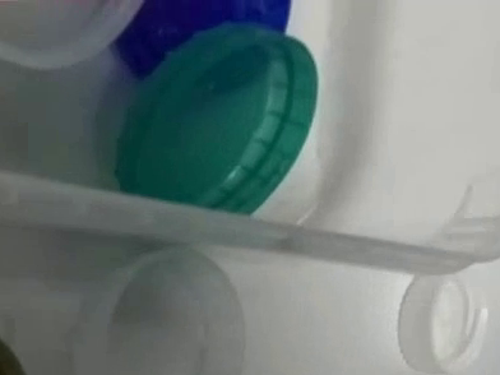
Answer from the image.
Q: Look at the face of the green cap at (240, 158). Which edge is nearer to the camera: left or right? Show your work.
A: Normal (right, down, forward): (0.52, 0.16, -0.84)
Result: Left
